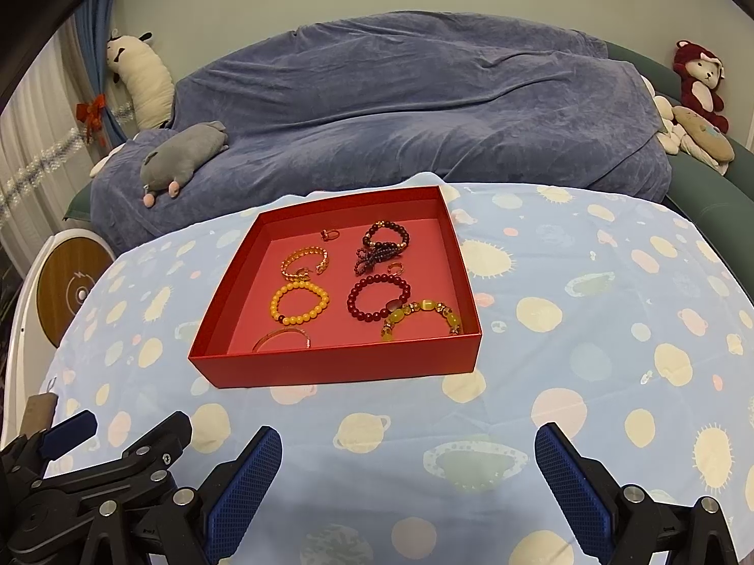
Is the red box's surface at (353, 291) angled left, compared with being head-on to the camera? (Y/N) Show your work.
Normal (right, down, forward): x=-0.15, y=-0.73, z=-0.66
Result: Y
